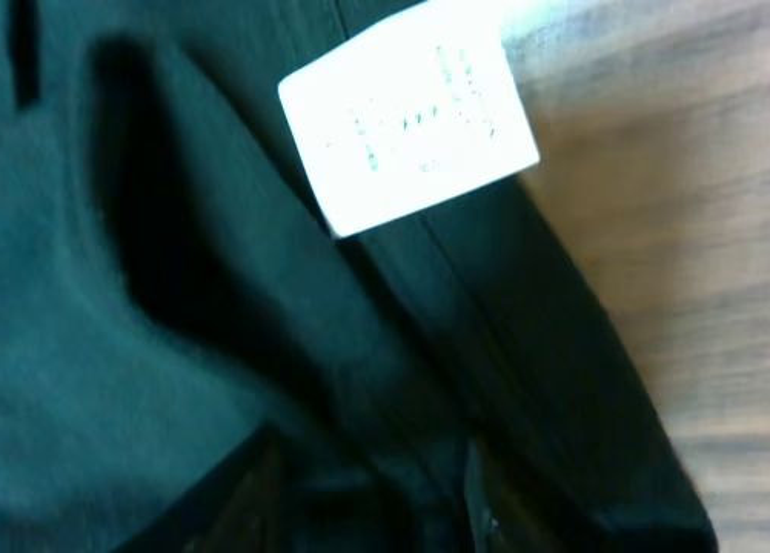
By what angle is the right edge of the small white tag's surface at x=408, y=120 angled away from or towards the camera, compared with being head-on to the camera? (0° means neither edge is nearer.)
7° towards
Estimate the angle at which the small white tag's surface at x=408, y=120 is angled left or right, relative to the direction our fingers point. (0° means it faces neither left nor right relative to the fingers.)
11° left
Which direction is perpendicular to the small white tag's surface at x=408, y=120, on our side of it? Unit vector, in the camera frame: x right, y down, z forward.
(-0.17, 0.23, -0.96)
